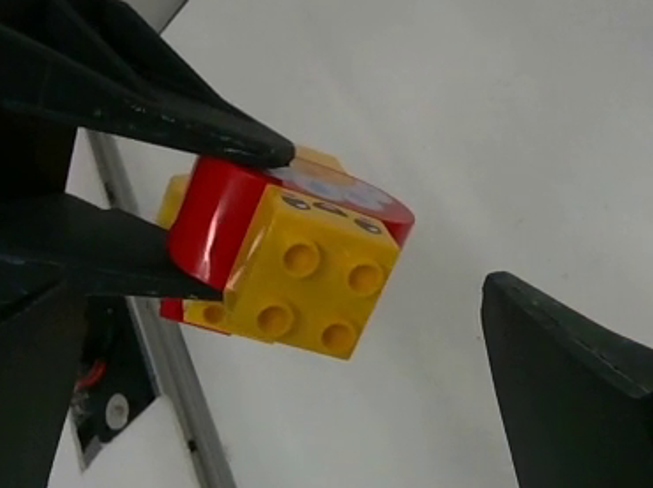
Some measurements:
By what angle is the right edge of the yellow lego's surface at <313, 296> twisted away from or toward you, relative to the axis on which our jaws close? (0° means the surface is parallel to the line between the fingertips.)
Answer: Away by 2°.
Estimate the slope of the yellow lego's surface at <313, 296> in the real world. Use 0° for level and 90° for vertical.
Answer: 55°.
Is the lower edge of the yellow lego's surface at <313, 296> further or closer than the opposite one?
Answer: Further.
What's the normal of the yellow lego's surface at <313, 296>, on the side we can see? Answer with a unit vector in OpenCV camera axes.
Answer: [0.05, 0.42, -0.91]
